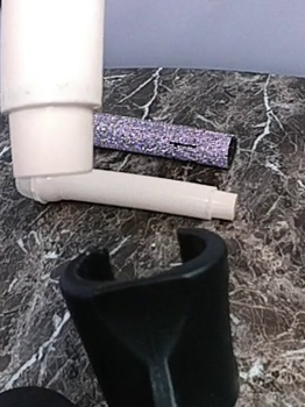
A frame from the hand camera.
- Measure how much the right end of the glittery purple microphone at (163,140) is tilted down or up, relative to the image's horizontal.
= 10° down.
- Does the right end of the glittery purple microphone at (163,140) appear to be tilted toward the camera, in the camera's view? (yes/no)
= Yes.
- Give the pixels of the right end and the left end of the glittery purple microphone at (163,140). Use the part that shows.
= (234,153) and (92,129)
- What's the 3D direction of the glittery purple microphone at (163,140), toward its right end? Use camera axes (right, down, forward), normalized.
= [0.88, 0.22, -0.42]
